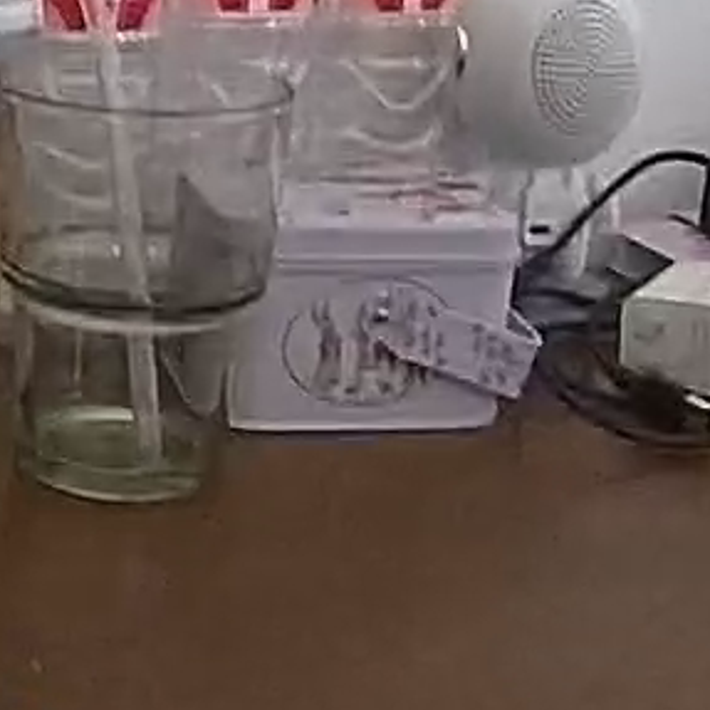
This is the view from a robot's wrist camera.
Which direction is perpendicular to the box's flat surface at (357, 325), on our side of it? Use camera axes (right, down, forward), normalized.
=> [0.33, 0.26, -0.91]
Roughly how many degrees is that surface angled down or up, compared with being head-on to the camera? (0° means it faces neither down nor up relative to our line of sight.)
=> 15° down
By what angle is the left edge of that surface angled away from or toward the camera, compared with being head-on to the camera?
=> 20° toward the camera
